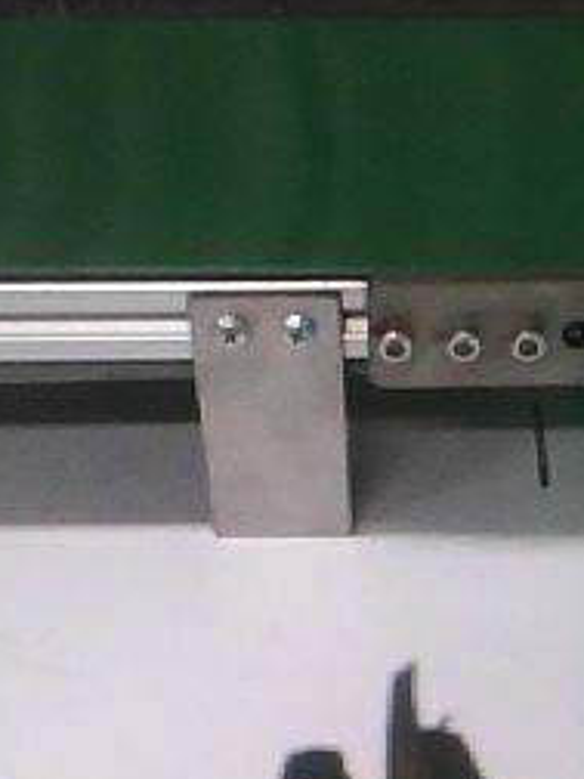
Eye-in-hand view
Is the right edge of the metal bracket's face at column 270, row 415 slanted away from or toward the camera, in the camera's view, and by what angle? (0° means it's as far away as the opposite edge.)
toward by 4°
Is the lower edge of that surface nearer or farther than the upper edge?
farther
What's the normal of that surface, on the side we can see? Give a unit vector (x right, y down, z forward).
[-0.05, 0.56, -0.83]
